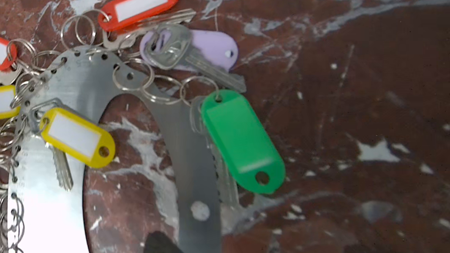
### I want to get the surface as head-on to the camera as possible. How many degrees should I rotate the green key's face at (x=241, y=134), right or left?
turn it left by 11 degrees

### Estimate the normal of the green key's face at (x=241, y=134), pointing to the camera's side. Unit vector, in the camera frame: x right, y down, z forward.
(0.15, -0.06, -0.99)

